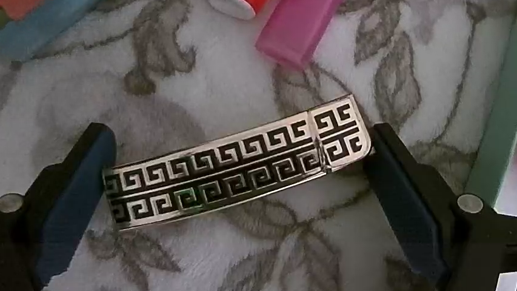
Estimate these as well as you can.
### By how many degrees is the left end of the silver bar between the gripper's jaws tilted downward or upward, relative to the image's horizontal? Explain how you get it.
Ends: left x=108, y=203; right x=365, y=123
Result: 17° down

